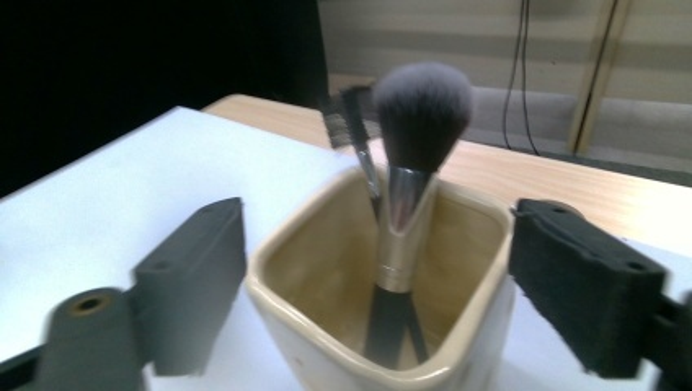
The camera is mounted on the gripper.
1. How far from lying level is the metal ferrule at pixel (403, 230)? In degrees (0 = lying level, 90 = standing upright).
61 degrees
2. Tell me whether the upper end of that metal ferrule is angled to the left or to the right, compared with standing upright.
right
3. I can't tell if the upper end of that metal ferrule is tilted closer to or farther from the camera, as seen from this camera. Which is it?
closer
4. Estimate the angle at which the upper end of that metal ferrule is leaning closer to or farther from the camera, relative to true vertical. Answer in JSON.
{"direction": "farther", "degrees": 24}
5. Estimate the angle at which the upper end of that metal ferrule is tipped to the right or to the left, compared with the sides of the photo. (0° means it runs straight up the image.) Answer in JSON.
{"direction": "right", "degrees": 11}
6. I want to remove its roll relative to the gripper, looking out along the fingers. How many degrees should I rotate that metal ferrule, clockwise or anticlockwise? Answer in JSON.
{"turn": "anticlockwise", "degrees": 8}
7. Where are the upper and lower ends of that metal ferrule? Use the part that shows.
(415, 170) and (390, 291)
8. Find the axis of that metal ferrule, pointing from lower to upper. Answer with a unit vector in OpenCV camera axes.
x=0.14, y=-0.95, z=-0.28
